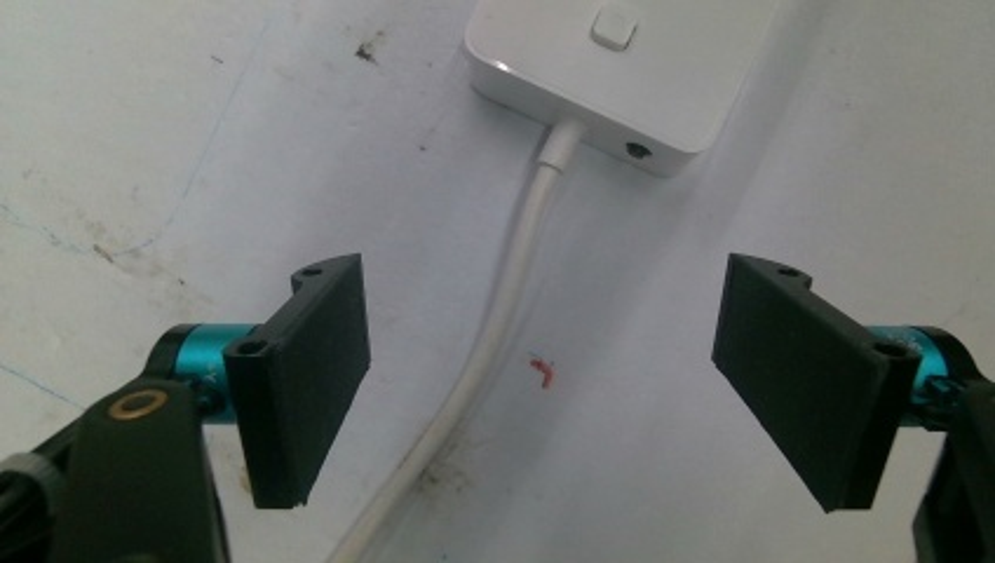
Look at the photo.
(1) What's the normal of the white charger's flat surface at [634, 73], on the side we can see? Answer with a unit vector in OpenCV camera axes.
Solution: (-0.03, -0.04, -1.00)
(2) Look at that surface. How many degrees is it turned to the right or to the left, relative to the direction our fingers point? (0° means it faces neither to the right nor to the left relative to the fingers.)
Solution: 2° to the left.
